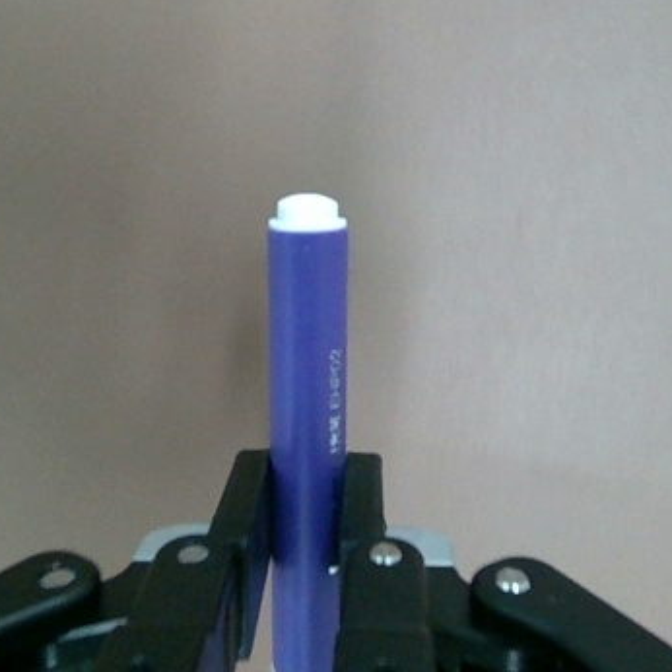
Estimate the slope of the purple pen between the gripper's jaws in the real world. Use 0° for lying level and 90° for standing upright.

7°

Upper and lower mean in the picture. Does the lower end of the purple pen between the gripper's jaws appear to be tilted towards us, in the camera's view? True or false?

false

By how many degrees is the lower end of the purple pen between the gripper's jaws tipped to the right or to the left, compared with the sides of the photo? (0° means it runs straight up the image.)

to the left by 1°

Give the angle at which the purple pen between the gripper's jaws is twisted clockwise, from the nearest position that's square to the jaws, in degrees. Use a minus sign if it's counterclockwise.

2

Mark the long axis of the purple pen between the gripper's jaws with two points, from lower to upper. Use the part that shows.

(304, 671) and (310, 195)

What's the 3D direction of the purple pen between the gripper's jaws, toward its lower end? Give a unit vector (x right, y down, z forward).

x=-0.01, y=0.97, z=0.25

